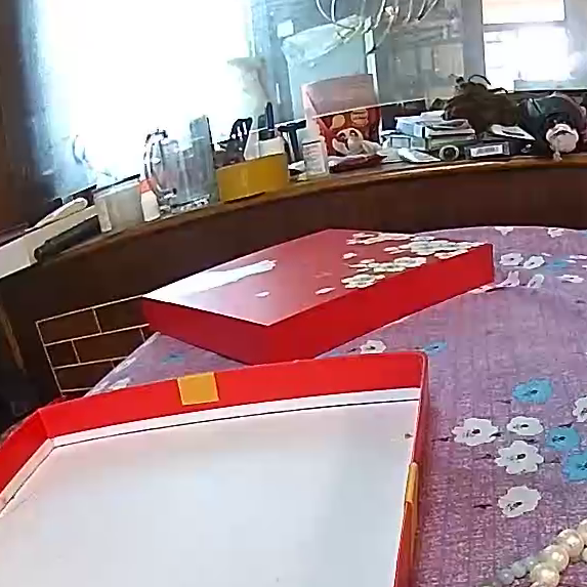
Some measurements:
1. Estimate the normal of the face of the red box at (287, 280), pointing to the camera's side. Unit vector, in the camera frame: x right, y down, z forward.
(-0.25, -0.92, -0.31)
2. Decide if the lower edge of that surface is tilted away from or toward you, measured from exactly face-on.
toward me
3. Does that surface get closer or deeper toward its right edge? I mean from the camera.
closer
